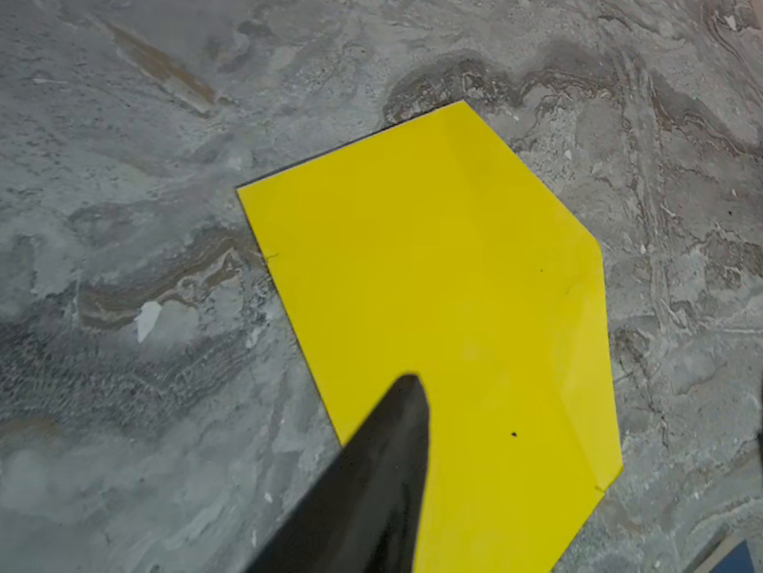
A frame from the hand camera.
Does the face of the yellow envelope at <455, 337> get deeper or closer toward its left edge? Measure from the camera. Closer
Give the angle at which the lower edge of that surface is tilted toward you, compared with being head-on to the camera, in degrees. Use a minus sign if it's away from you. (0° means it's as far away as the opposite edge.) 5
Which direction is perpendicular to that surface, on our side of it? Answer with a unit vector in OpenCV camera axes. [0.41, -0.12, -0.90]
